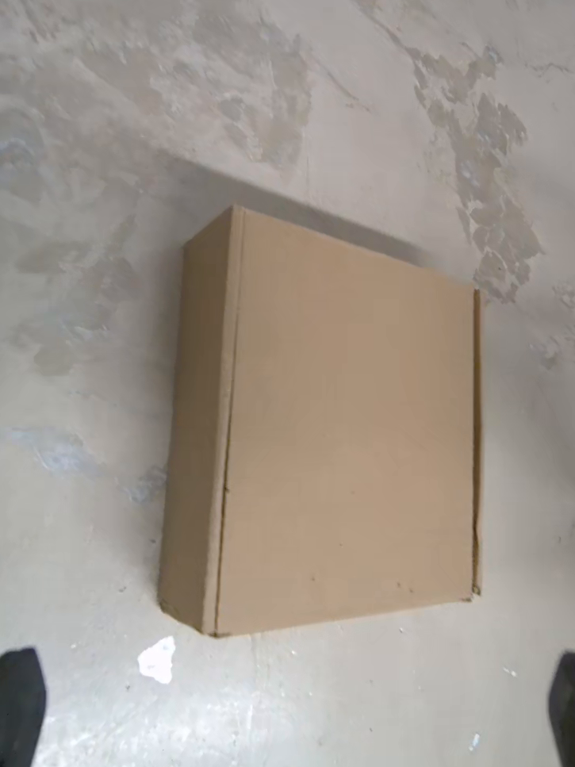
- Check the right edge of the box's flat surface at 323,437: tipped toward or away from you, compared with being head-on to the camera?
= Away
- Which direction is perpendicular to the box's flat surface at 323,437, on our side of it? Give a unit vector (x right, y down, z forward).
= x=0.53, y=-0.07, z=-0.85
